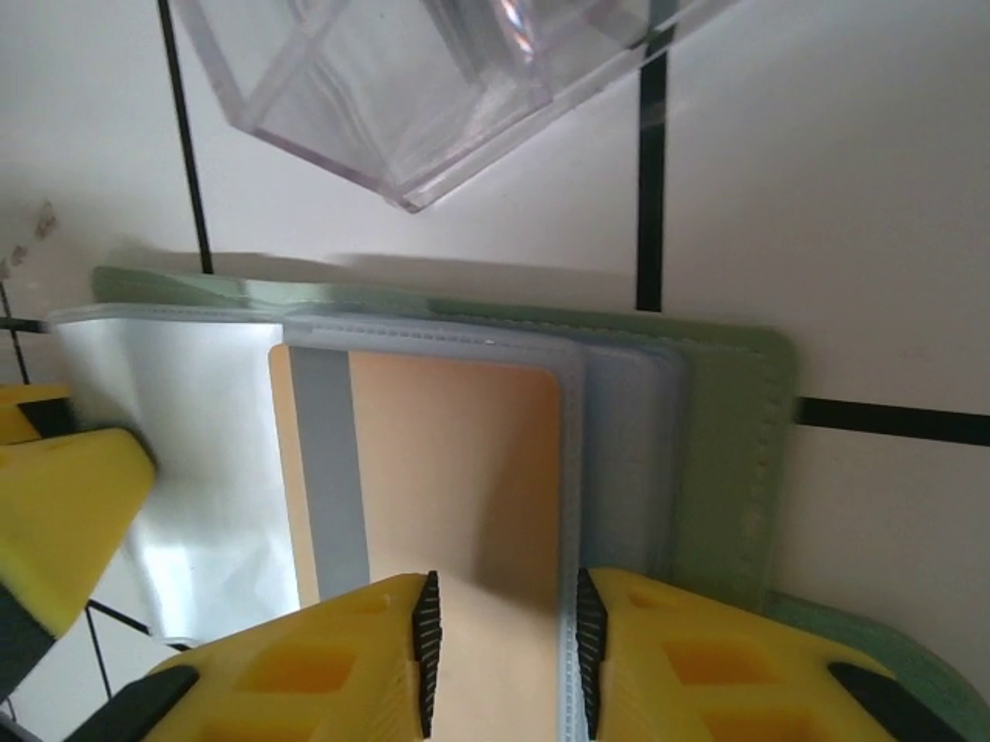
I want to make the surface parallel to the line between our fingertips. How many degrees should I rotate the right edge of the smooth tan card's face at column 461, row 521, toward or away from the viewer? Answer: Turn it 27° away from the viewer.
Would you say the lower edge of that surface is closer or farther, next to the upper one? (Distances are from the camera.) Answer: Farther.
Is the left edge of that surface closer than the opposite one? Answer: No.
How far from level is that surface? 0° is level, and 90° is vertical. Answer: 2°.
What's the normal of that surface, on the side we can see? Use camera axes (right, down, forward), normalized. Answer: (-0.45, 0.26, -0.85)
